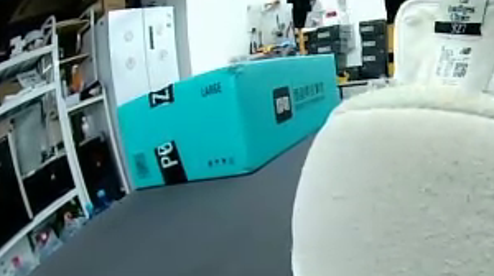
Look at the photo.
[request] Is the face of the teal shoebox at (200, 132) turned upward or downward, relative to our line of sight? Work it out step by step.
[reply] Normal (right, down, forward): x=-0.51, y=0.27, z=-0.82
Result: down
